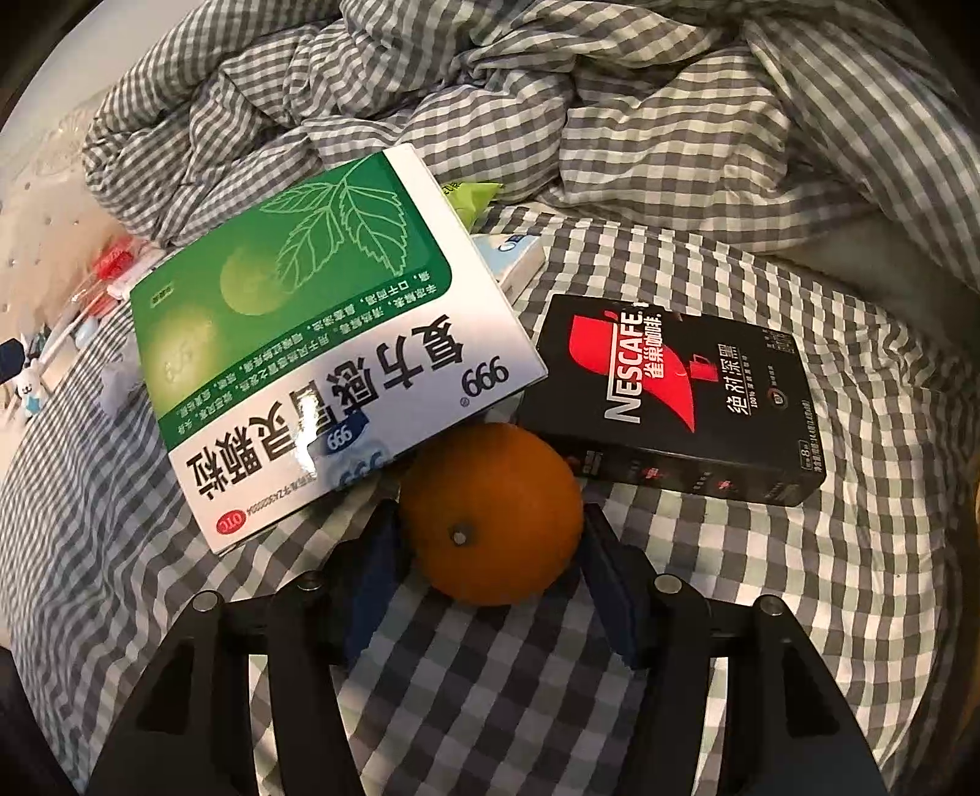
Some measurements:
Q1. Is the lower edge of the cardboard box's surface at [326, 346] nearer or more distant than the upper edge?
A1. Nearer.

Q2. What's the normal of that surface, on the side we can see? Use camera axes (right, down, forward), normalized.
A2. x=0.20, y=-0.14, z=-0.97

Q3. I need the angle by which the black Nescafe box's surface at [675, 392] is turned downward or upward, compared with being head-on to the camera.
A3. Up by 38°.

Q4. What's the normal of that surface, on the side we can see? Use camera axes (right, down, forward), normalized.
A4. x=-0.14, y=-0.58, z=-0.80

